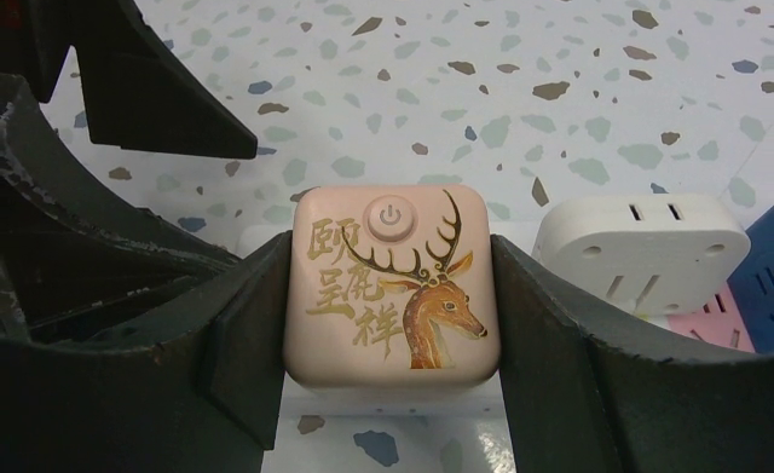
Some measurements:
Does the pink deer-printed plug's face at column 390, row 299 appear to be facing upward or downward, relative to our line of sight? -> up
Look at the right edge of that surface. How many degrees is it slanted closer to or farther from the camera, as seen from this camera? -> 1 degree closer
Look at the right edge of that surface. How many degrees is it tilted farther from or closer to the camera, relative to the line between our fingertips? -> 0 degrees
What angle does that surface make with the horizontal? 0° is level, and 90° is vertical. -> 6 degrees
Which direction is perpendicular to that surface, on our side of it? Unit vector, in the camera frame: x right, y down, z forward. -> x=-0.03, y=-0.37, z=-0.93
